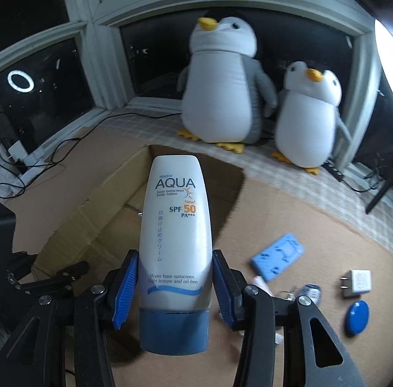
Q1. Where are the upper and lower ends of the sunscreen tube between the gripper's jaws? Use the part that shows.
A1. (175,155) and (176,355)

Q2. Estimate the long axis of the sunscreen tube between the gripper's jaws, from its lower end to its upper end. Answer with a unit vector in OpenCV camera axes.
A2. [-0.05, -0.88, 0.47]

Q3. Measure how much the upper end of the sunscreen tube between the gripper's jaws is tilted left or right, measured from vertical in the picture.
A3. 0 degrees.

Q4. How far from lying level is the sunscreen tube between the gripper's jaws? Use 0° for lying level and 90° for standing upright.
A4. 13 degrees.

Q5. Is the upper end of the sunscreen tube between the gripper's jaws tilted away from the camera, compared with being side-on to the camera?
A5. Yes.

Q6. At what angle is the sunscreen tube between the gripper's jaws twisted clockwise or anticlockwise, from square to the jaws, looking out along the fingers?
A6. 0 degrees.

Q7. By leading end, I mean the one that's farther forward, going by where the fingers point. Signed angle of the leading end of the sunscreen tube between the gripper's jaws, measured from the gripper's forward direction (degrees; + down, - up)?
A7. -51

